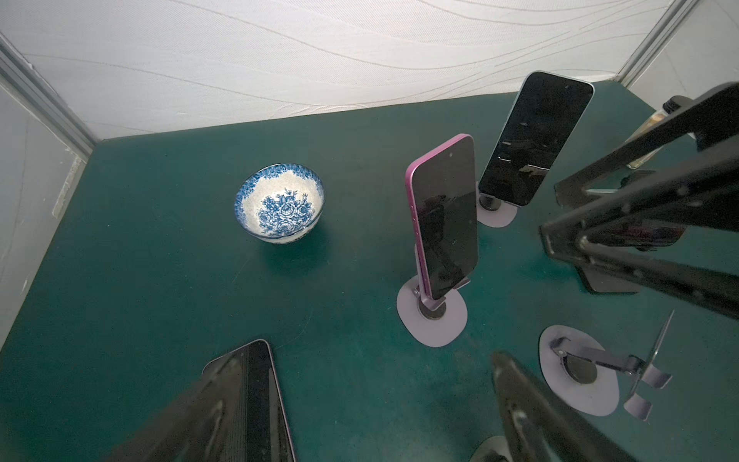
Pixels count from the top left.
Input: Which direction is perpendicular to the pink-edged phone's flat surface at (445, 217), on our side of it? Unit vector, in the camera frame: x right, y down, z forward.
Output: (0.54, 0.38, -0.76)
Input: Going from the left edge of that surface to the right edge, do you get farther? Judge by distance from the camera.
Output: Yes
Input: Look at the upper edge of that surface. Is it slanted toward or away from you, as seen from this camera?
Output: Toward me
